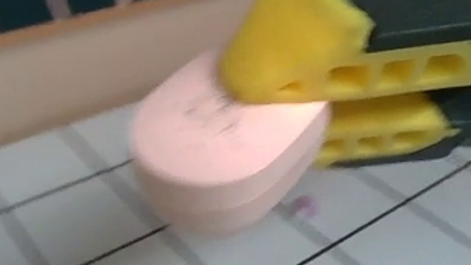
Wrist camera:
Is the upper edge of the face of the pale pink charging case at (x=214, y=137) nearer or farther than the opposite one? farther
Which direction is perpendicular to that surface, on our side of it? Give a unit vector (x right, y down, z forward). [0.02, -0.53, -0.85]
